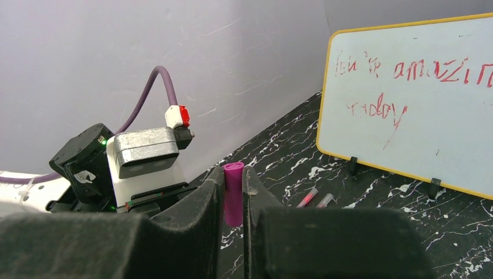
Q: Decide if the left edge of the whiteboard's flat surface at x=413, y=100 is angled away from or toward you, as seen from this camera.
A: away from me
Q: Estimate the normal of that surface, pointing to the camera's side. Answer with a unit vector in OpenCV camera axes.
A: x=-0.74, y=0.10, z=-0.66
